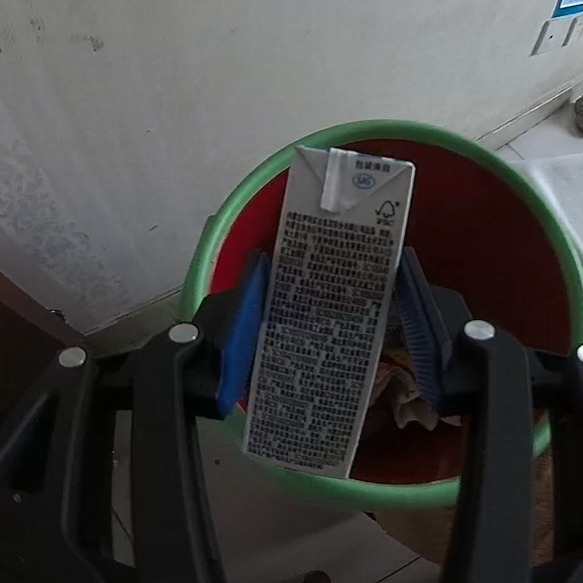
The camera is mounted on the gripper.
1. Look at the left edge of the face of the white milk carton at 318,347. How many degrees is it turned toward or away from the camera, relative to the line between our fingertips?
away by 6°
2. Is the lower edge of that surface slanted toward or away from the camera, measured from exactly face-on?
away
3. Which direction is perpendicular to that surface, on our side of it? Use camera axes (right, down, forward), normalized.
(-0.19, 0.11, -0.98)
